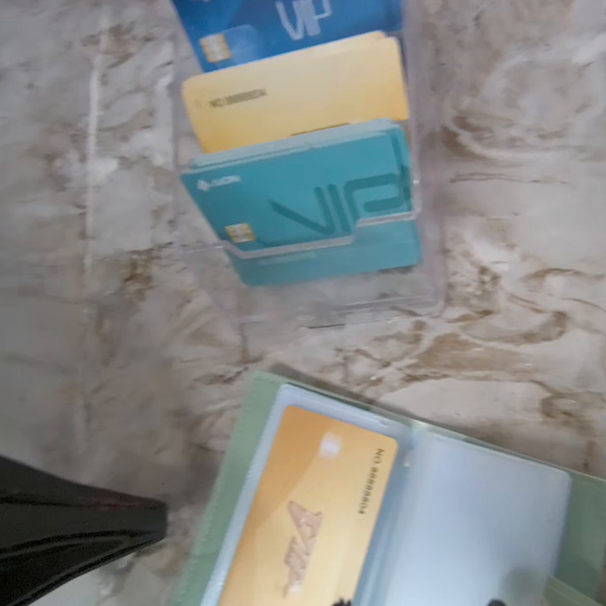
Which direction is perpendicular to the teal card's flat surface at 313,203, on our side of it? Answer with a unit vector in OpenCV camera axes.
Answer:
(-0.24, 0.66, -0.71)
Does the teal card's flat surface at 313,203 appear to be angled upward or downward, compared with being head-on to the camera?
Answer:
Down.
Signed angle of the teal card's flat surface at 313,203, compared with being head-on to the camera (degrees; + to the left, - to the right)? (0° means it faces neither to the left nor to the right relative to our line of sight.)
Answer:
16
